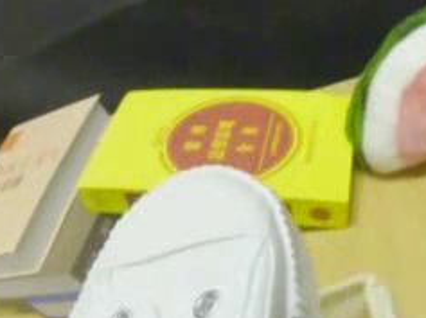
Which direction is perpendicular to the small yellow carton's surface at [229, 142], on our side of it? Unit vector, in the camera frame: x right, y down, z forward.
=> [-0.18, -0.68, -0.71]
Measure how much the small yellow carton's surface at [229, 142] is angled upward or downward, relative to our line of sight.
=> up by 46°
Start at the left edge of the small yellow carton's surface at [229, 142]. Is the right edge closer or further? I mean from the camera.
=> closer
